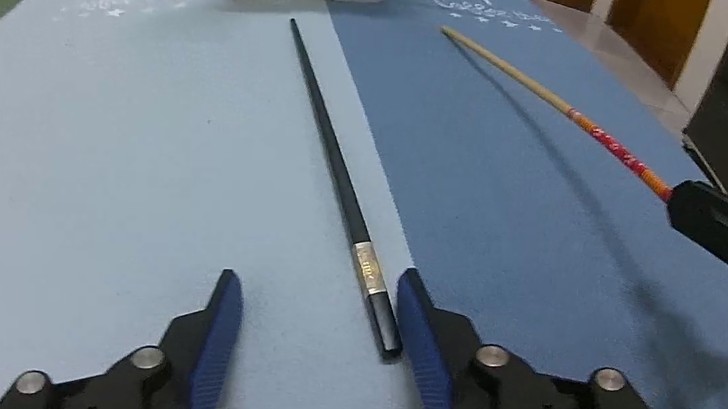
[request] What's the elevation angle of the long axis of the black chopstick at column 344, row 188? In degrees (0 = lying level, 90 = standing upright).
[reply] 1 degree.
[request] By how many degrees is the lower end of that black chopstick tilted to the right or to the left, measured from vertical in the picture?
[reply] To the right by 17 degrees.
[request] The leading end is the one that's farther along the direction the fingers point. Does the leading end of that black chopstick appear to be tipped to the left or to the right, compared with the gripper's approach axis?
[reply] To the left.
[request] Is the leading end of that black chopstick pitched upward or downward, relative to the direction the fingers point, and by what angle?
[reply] Upward by 28 degrees.
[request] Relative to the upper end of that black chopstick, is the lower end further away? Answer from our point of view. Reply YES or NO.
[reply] NO
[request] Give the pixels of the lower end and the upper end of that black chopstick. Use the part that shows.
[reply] column 394, row 357 and column 291, row 19
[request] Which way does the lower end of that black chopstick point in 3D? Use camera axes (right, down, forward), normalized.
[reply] [0.25, 0.73, -0.64]
